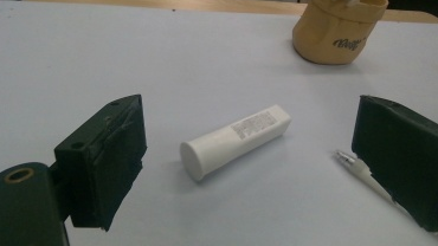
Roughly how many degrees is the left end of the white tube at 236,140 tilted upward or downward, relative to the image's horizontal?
26 degrees down

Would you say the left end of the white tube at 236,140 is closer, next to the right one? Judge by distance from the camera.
Yes

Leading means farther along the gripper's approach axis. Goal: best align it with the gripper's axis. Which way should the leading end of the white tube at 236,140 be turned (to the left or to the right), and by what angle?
Turn it 51 degrees left

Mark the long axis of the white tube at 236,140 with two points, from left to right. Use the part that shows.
184,165 and 288,114

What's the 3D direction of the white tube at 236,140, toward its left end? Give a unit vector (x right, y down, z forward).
[-0.78, 0.33, -0.53]

